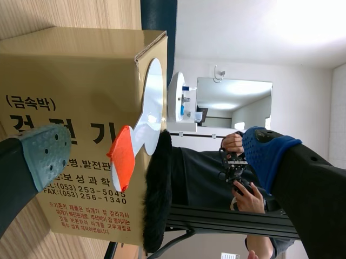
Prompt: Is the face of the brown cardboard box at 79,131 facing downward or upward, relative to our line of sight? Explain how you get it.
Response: Normal (right, down, forward): [-0.14, 0.52, -0.84]
Result: Down.

